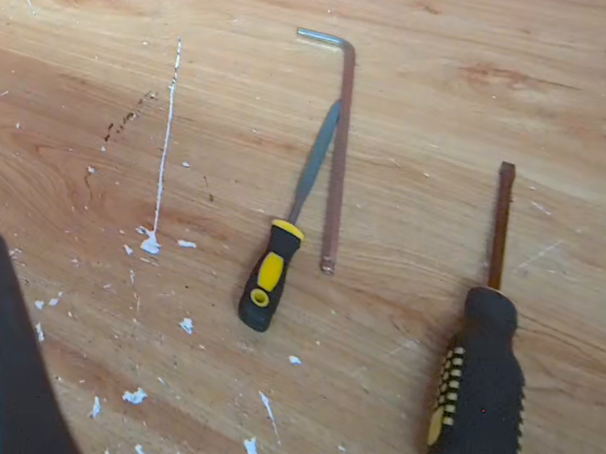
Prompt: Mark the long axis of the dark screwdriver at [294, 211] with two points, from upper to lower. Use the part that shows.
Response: [338, 101] and [249, 326]

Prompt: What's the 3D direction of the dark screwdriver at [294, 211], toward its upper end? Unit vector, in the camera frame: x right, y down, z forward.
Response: (0.32, -0.68, 0.66)

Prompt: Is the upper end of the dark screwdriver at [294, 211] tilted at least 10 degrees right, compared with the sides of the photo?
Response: Yes

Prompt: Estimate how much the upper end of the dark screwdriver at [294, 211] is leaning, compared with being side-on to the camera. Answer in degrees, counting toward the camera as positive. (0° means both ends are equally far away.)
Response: -44

